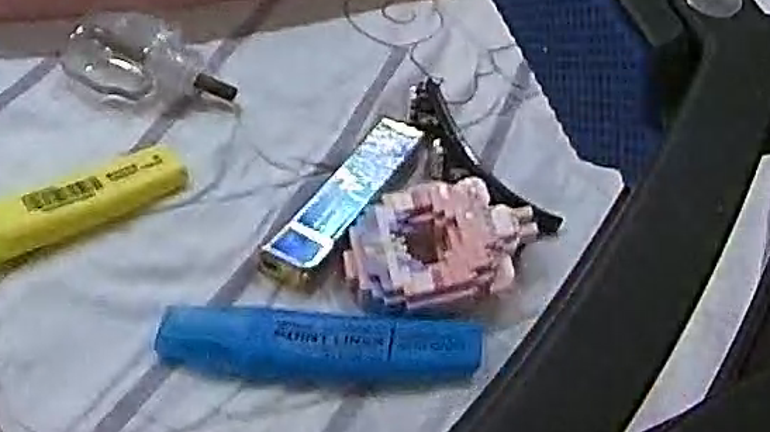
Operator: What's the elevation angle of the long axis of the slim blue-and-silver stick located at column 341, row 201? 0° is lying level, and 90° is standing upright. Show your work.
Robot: Ends: upper column 405, row 121; lower column 273, row 277
Axis, lower to upper (right, down, forward): (0.47, -0.69, 0.55)
Up: (0.15, -0.52, -0.84)
Result: 2 deg
